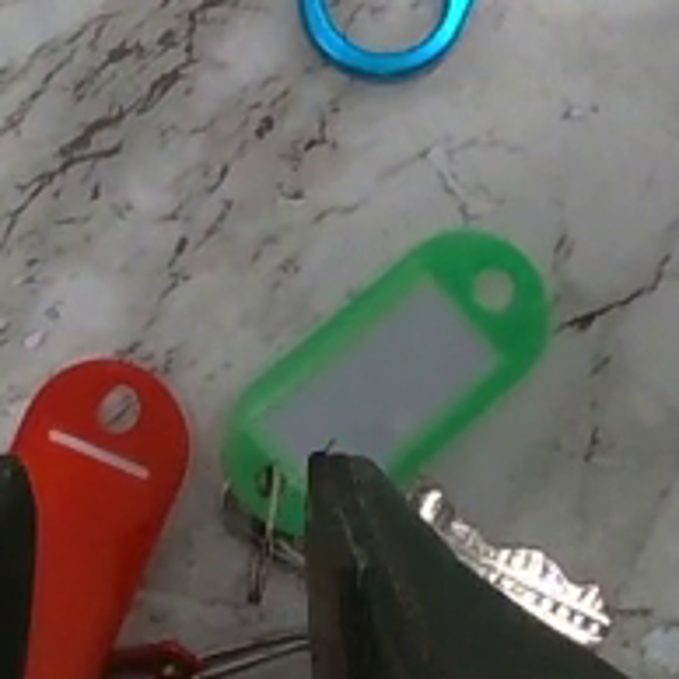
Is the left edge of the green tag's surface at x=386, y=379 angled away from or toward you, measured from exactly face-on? Toward.
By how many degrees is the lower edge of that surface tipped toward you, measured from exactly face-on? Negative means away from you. 1
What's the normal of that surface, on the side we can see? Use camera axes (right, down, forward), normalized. (0.17, -0.05, -0.98)
